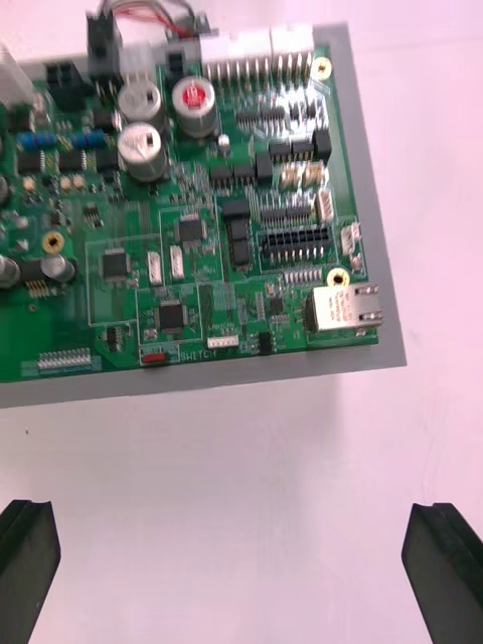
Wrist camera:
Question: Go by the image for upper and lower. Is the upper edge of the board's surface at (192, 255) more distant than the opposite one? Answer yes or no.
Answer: yes

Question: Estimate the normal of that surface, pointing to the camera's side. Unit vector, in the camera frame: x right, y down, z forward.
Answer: x=-0.03, y=-0.16, z=-0.99

